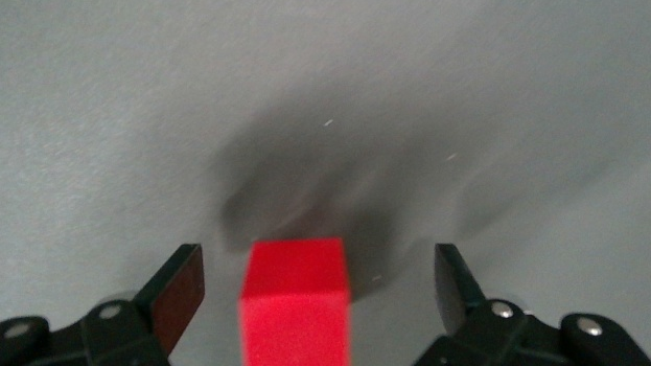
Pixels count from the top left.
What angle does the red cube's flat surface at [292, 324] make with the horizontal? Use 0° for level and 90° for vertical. 3°.
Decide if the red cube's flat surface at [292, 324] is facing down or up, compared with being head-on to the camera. Down.
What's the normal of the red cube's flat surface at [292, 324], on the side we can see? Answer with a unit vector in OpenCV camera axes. (0.04, 0.31, -0.95)
